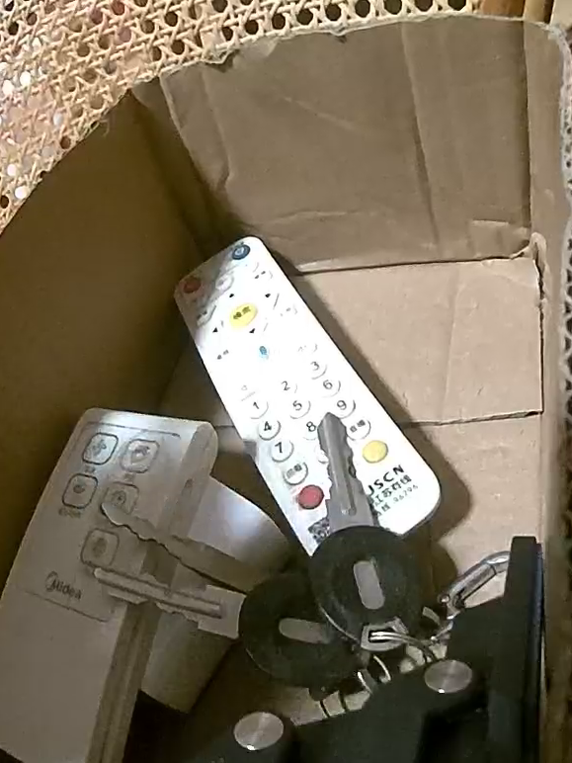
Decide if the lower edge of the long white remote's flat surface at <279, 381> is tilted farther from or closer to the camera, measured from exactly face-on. Closer to the camera
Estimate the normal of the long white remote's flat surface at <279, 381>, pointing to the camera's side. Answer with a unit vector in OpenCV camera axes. x=-0.39, y=-0.53, z=-0.75
